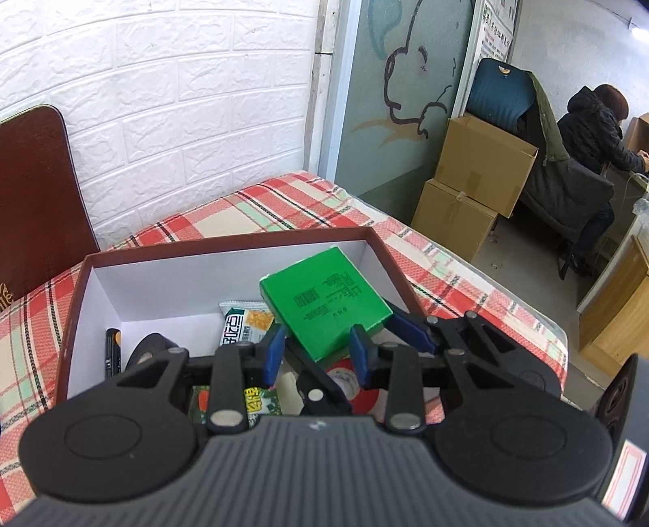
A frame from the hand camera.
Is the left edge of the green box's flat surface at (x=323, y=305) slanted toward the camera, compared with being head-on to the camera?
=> yes
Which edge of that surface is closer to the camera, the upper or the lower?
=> lower
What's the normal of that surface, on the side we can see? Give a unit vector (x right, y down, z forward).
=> [0.22, -0.57, -0.79]
